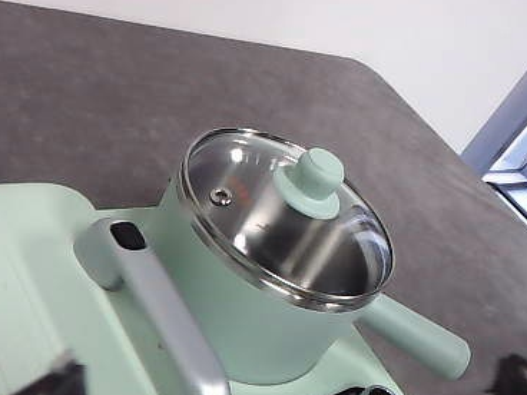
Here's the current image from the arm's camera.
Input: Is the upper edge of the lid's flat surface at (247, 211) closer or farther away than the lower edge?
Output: Farther away.
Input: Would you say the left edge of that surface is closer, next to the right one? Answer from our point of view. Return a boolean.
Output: True
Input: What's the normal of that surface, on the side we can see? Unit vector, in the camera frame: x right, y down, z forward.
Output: (0.37, -0.74, -0.56)
